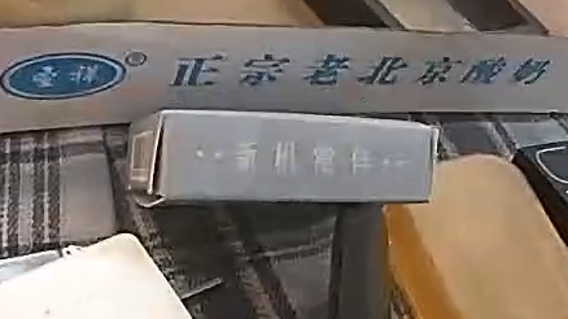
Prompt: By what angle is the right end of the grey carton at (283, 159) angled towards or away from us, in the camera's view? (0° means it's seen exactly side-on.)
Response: 20 degrees away from us

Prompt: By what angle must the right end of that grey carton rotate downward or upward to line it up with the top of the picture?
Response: Turn it 2 degrees upward

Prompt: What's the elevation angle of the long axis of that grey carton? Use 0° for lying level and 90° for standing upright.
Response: 0 degrees

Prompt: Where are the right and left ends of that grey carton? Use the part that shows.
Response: (437, 167) and (128, 155)

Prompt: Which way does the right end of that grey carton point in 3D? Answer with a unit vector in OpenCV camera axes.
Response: (0.94, 0.04, 0.33)

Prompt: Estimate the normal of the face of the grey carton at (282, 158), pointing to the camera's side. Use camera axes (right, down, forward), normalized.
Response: (0.33, -0.11, -0.94)

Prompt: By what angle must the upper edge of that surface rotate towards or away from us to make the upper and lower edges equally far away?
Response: Turn it 7 degrees towards us

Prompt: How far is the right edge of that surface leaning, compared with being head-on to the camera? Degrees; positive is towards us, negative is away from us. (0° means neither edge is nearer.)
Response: -19

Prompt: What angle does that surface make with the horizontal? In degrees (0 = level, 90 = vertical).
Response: 36 degrees

